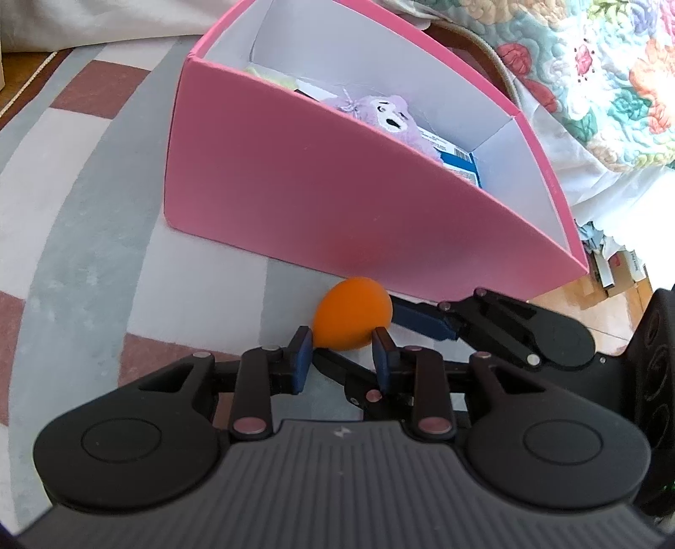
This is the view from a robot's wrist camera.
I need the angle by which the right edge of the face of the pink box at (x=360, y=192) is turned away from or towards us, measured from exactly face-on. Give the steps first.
Normal (right, down, forward): x=-0.04, y=0.90, z=-0.43
Result: 0°
